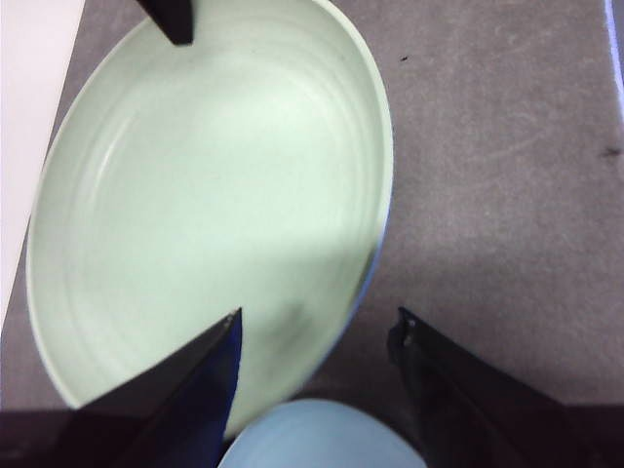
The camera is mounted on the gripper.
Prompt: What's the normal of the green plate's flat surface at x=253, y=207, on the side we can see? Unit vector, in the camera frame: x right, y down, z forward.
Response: x=-0.40, y=-0.12, z=-0.91

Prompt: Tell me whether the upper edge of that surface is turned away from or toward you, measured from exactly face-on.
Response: away

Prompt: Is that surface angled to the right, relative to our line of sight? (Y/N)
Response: N

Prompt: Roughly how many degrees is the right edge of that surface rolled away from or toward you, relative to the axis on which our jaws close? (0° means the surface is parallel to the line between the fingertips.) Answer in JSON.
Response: {"direction": "toward", "degrees": 23}

